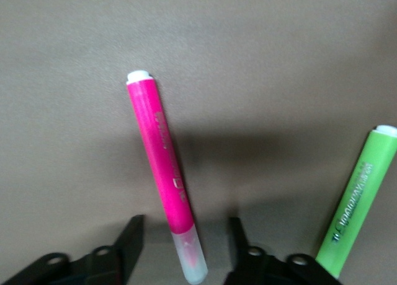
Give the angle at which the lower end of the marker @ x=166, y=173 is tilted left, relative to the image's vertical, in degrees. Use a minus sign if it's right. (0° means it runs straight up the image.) -16
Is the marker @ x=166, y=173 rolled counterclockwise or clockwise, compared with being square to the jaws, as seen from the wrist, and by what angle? Counterclockwise by 13 deg.
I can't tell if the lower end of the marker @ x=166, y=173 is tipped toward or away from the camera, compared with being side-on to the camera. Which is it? Away from the camera.
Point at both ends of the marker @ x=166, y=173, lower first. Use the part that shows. x=199, y=283 and x=137, y=70
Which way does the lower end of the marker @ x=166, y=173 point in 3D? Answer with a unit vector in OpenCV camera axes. (0.25, 0.95, 0.18)
